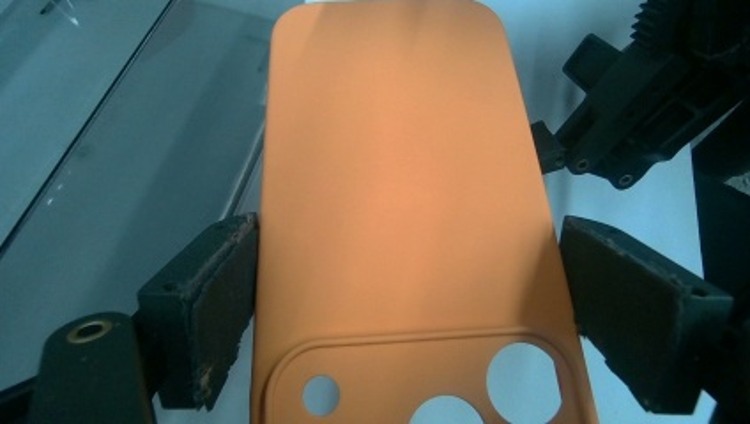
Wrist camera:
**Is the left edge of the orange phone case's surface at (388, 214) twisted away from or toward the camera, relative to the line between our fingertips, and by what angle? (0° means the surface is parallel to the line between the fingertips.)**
toward by 1 degree

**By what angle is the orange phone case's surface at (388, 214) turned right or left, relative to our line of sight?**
right by 3 degrees

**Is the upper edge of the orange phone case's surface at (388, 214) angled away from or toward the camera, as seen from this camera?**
away

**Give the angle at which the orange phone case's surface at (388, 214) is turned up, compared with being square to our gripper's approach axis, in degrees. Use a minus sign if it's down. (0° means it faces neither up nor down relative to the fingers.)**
40

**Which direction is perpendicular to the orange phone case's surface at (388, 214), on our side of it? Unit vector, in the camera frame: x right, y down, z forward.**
(0.02, -0.38, -0.92)

